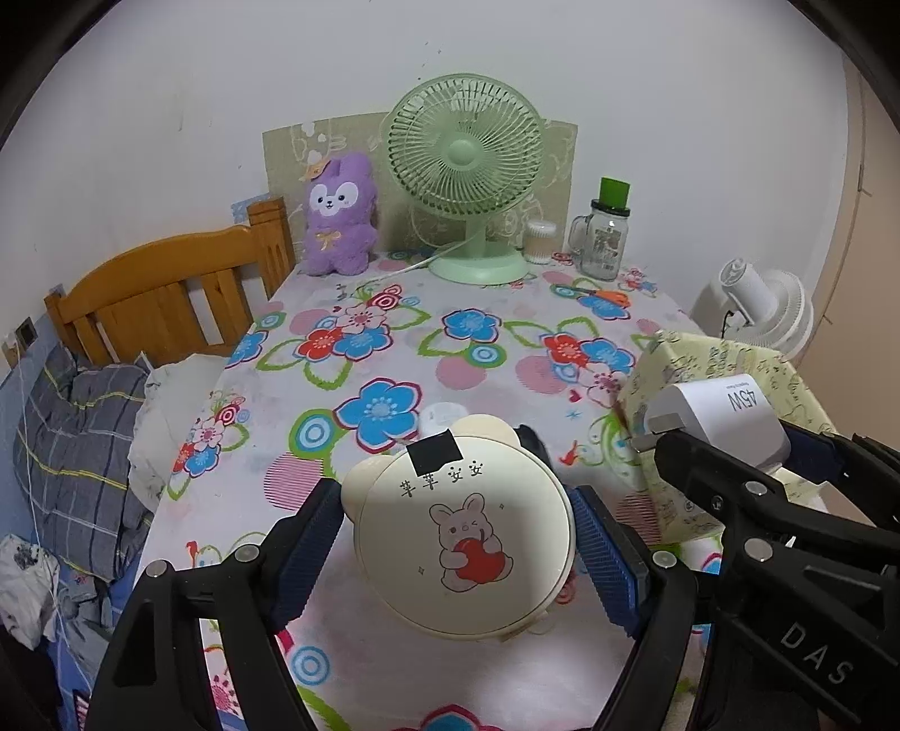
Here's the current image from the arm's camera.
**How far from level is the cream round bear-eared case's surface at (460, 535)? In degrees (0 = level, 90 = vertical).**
10°

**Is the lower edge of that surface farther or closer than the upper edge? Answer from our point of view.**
closer

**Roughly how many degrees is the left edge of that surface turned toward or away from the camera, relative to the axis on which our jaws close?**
away by 1°

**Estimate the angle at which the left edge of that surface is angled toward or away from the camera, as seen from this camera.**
toward by 1°

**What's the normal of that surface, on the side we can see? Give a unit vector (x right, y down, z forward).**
[0.00, -0.67, -0.75]

